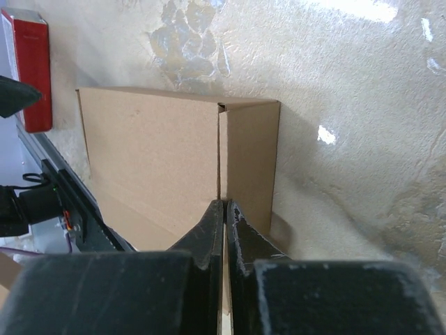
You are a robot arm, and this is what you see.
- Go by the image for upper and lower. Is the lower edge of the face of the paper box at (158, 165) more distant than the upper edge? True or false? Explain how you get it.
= Normal (right, down, forward): (-0.69, 0.25, -0.68)
Result: true
